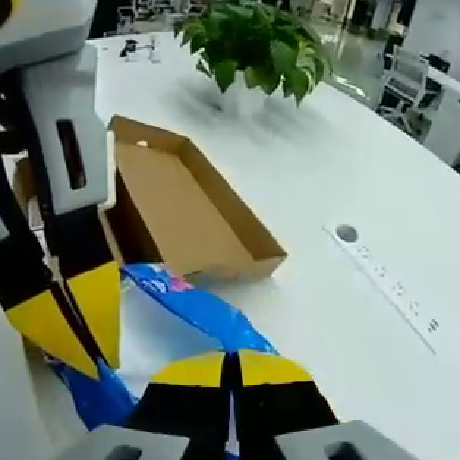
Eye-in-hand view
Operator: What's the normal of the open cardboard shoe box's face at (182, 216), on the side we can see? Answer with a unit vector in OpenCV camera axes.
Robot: (0.56, -0.73, -0.39)
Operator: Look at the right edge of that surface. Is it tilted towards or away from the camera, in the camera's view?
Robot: away
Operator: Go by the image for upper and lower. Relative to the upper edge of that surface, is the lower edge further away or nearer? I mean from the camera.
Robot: nearer
